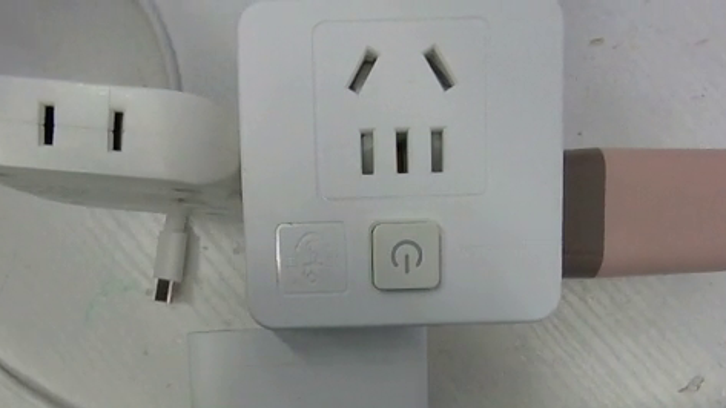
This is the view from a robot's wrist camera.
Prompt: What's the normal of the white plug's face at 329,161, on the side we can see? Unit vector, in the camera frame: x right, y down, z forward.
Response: (0.09, -0.13, -0.99)

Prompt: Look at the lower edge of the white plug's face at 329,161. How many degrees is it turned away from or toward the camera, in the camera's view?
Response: Toward by 11 degrees.

